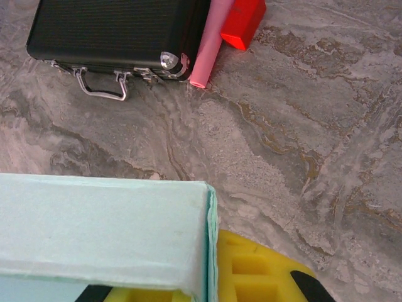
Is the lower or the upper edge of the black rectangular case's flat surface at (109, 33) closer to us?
Lower.
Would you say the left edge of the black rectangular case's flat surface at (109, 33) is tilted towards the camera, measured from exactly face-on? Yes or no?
No.
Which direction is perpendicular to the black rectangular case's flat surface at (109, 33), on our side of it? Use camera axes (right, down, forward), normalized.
(-0.40, -0.14, -0.90)
